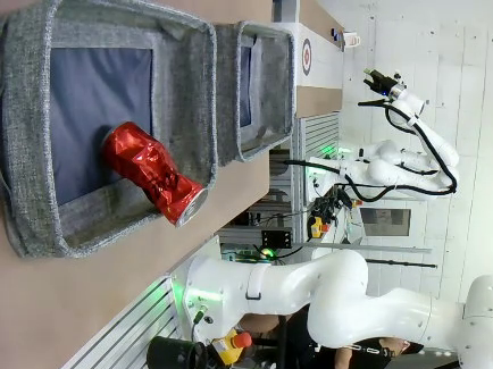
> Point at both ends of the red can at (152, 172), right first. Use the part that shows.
(196, 212) and (110, 132)
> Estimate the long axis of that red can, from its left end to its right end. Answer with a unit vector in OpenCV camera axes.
x=0.75, y=0.65, z=-0.13
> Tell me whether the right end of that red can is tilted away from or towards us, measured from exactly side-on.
towards
